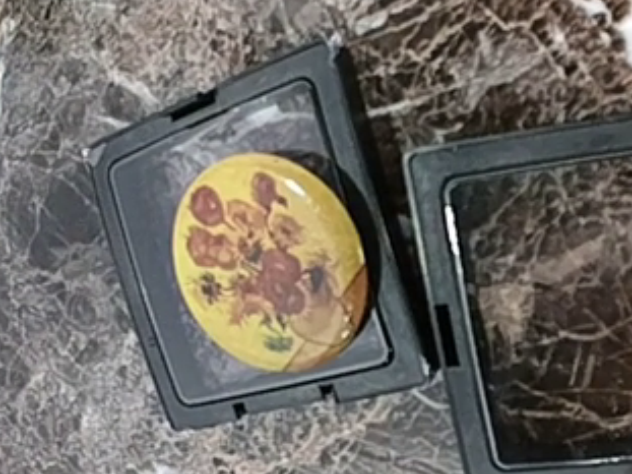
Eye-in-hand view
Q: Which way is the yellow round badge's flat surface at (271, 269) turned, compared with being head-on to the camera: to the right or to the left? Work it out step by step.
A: Normal (right, down, forward): x=-0.42, y=0.25, z=-0.87
Result: to the left
